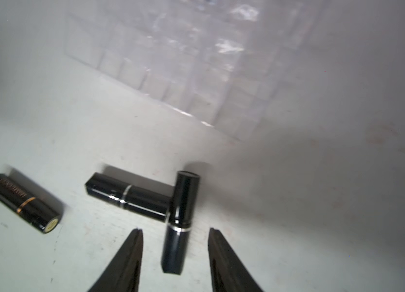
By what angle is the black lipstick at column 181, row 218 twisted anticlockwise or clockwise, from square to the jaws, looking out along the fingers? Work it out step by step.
Ends: upper column 190, row 172; lower column 169, row 274
Axis, lower to upper (right, down, forward): [0.21, -0.98, 0.00]
Fingers: [-0.15, -0.45, 0.88]
Result: 13 degrees clockwise
